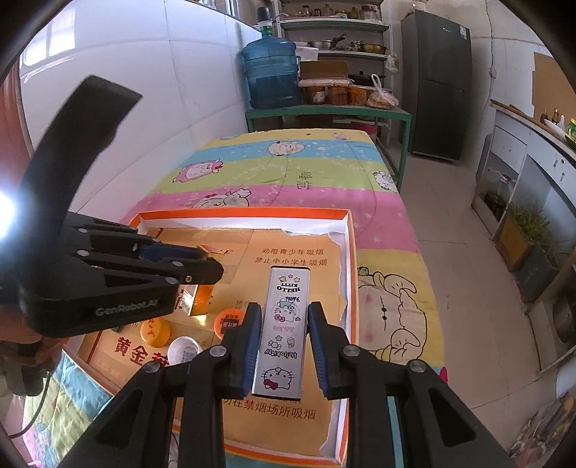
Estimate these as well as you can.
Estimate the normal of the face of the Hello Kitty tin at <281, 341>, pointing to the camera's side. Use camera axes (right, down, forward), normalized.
x=-0.05, y=-0.66, z=-0.75
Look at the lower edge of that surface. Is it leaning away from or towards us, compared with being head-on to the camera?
towards
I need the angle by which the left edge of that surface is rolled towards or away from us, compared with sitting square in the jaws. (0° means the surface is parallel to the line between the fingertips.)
away by 4 degrees
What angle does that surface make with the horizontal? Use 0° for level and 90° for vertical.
8 degrees
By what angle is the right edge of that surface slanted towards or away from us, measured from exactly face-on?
towards by 5 degrees
